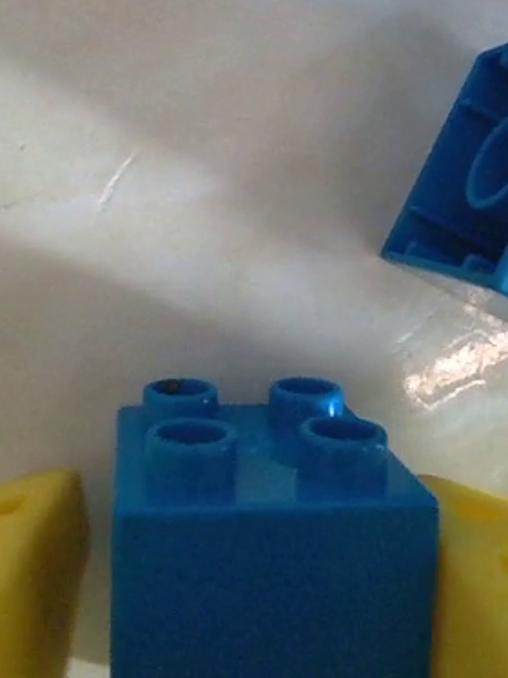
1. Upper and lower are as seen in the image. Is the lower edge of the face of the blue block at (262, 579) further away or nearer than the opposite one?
further away
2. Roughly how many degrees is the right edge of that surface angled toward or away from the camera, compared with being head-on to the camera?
away from the camera by 12 deg
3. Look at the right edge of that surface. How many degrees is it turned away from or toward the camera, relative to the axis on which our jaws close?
away from the camera by 8 deg
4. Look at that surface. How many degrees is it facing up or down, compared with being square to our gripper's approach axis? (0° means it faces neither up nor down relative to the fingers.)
up by 20 deg
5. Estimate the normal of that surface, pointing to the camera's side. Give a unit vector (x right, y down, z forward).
x=0.17, y=0.23, z=-0.96
